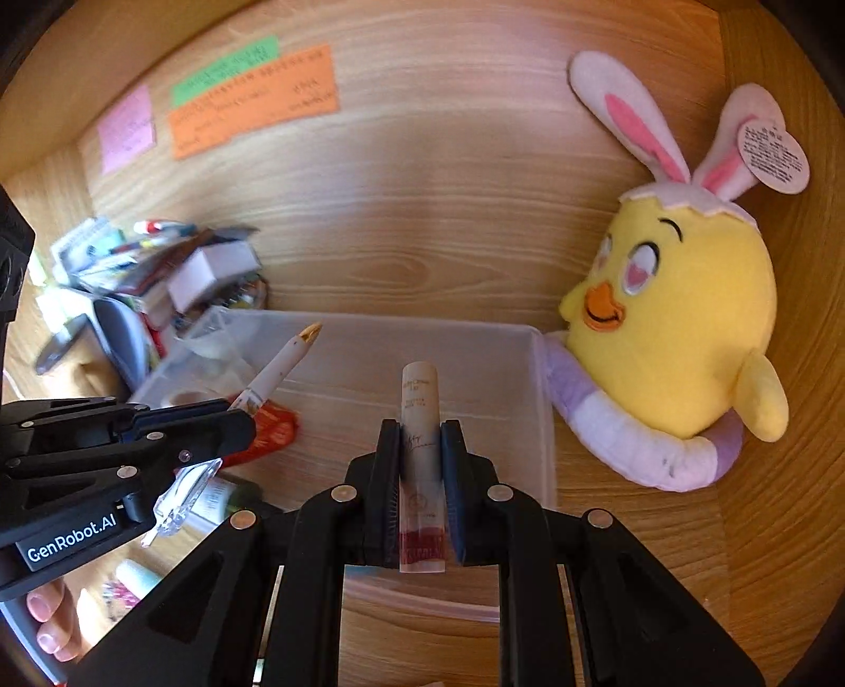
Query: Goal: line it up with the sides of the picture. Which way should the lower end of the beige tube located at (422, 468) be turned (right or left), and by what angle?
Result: 0°
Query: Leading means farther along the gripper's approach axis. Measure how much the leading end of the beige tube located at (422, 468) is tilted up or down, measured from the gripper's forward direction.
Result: up by 39°
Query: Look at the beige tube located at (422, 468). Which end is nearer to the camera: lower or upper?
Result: lower
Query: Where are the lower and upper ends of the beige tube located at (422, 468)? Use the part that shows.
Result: (422, 573) and (422, 361)
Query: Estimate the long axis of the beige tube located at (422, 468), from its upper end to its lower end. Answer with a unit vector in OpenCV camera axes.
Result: (0.01, 0.79, -0.62)
